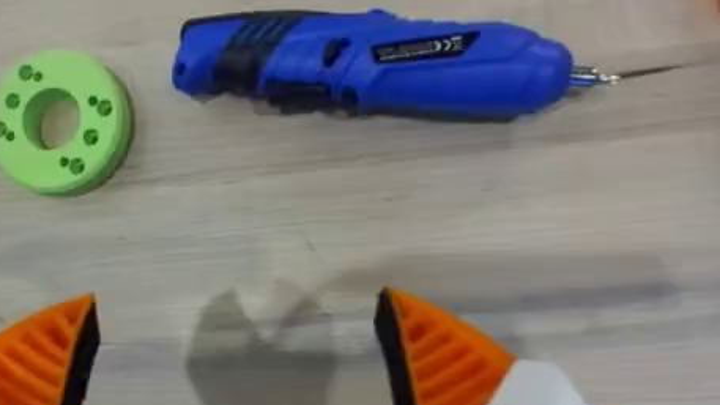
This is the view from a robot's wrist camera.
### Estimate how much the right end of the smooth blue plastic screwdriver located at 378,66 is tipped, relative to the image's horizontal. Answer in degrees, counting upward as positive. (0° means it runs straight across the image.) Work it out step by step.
Ends: right 617,81; left 172,54
Result: -4

